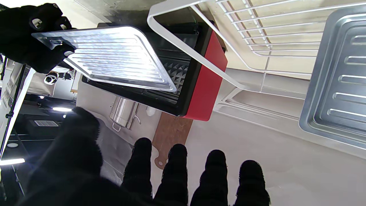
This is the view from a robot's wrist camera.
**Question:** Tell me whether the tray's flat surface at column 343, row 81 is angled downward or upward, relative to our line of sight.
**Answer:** downward

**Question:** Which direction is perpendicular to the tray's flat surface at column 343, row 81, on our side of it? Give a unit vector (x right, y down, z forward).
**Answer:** [-0.70, 0.26, -0.66]

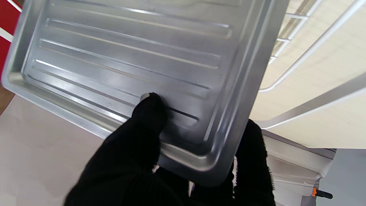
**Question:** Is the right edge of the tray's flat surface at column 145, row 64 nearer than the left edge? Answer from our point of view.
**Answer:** yes

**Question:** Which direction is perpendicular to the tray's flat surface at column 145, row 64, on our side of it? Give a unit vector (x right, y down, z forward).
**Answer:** [-0.25, 0.00, -0.97]

